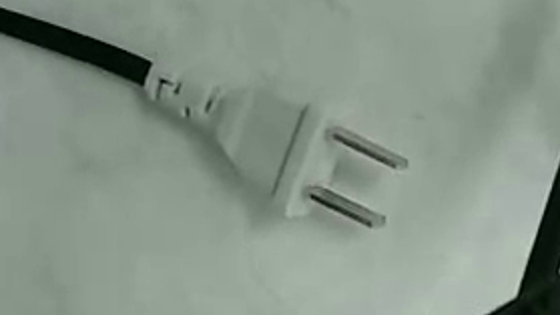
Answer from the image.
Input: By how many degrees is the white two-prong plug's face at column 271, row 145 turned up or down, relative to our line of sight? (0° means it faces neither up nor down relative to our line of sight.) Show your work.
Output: Normal (right, down, forward): (-0.33, -0.02, -0.95)
Result: Up by 2 deg
